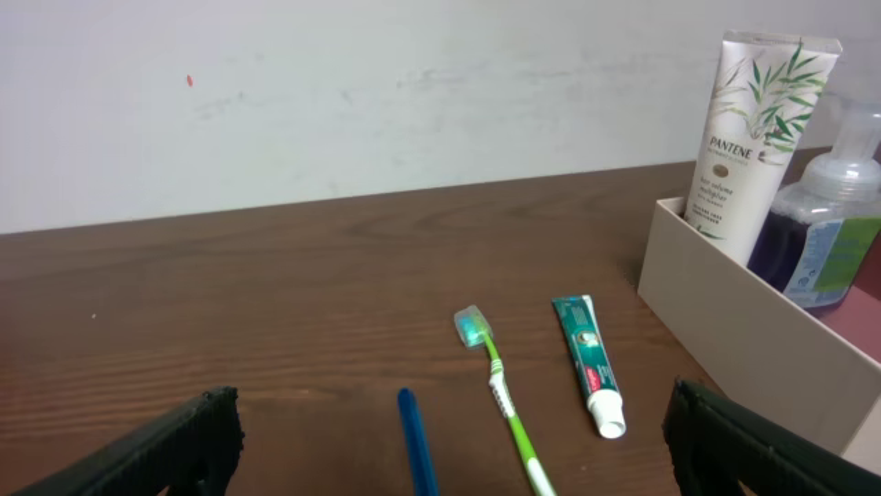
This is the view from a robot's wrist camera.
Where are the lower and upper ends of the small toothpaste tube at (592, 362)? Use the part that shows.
(615, 437) and (570, 294)
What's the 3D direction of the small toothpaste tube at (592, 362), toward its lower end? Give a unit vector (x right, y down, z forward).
[-0.06, 0.52, -0.85]
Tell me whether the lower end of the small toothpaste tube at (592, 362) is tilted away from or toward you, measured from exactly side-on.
toward me
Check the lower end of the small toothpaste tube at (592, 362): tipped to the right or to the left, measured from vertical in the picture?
to the right
